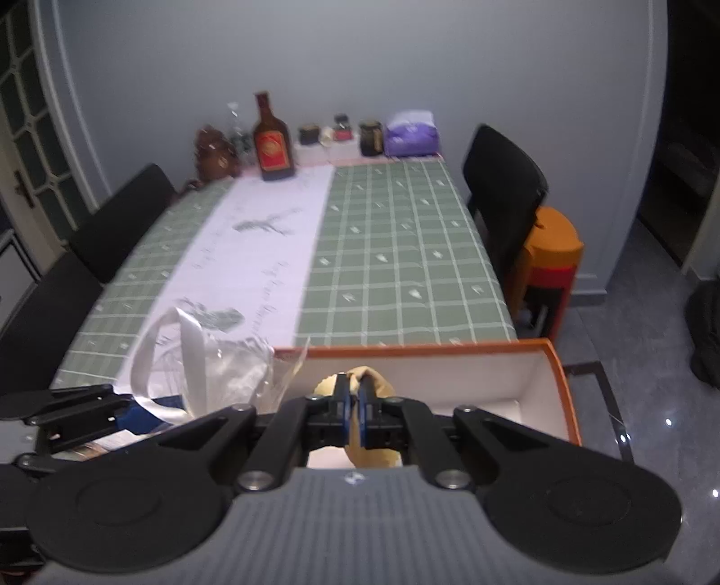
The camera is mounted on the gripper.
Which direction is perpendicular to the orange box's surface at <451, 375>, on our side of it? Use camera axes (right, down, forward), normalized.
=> [-0.05, 0.68, -0.73]
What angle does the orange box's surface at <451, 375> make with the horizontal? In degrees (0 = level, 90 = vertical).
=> 89 degrees
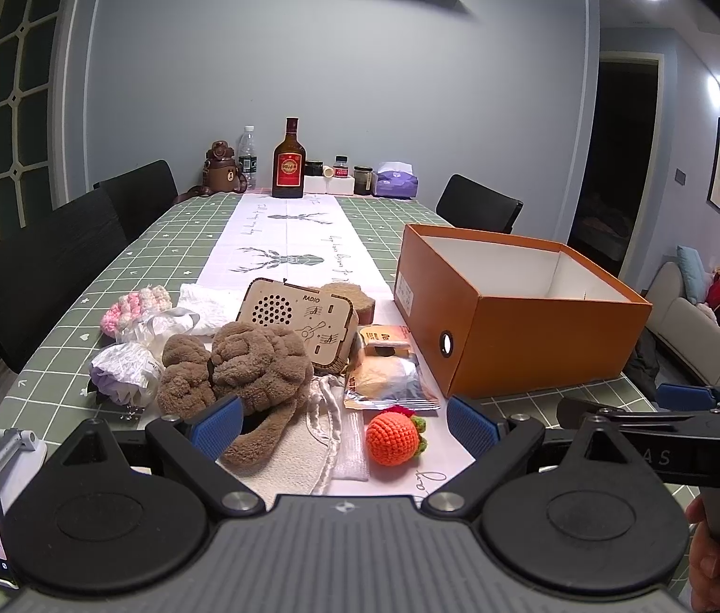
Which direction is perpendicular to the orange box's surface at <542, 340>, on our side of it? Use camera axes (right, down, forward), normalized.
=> [0.17, 0.48, -0.86]
